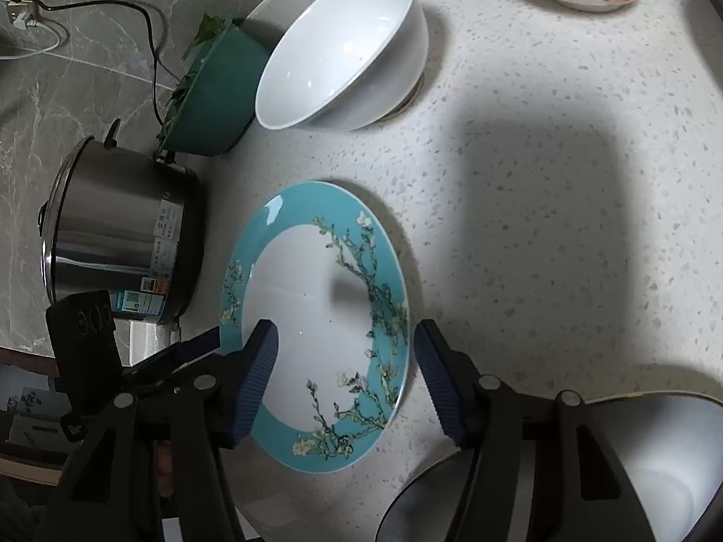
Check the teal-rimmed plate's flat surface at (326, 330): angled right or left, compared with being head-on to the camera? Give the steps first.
Normal (right, down, forward): x=-0.65, y=-0.11, z=-0.75
Result: left
